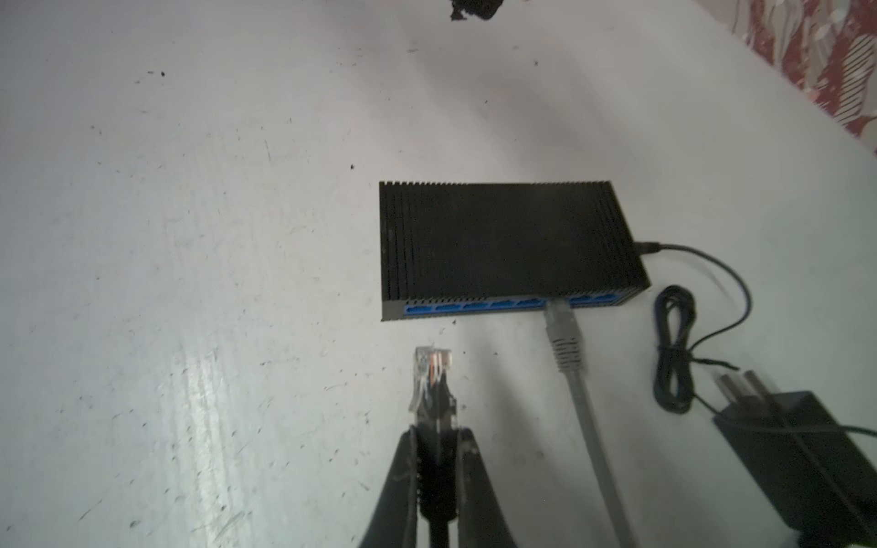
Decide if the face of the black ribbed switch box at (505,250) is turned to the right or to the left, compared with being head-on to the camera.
To the right
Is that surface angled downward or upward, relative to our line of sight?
Upward
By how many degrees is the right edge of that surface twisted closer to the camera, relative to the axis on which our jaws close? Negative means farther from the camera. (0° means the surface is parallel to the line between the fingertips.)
-6
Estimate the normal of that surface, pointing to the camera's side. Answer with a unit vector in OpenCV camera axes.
x=0.11, y=-0.41, z=-0.90
